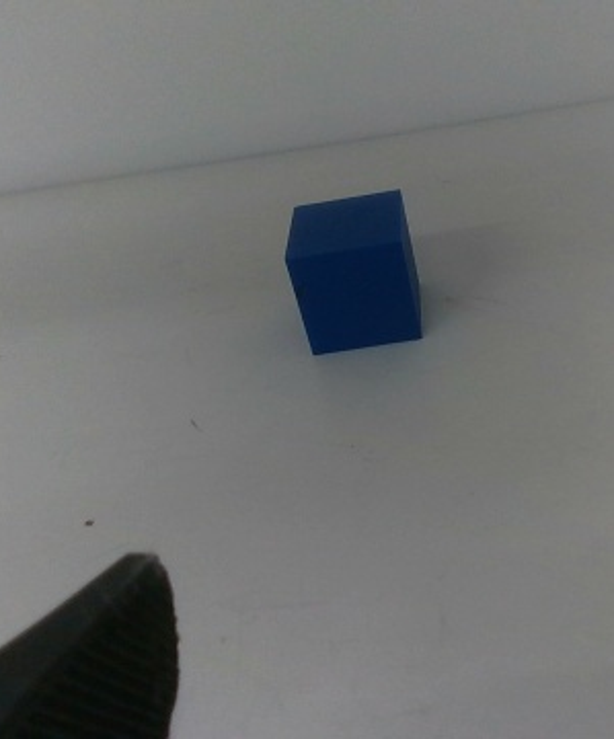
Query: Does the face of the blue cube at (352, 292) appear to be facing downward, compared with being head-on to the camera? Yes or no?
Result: yes
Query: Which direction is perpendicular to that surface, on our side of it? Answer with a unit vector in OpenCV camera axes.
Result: (-0.04, 0.62, -0.78)
